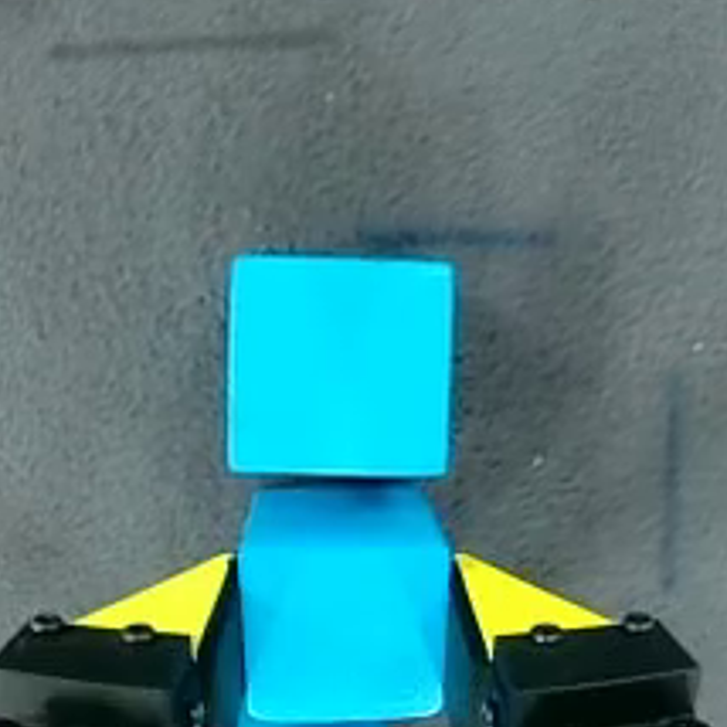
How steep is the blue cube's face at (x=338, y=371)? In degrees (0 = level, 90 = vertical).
1°.
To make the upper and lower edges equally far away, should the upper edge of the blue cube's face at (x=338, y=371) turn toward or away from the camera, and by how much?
Turn it away from the camera by 7°.
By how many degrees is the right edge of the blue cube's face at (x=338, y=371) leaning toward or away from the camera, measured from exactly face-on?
Away by 2°.
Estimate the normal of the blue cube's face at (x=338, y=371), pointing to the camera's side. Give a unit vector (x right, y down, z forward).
x=0.07, y=0.11, z=-0.99
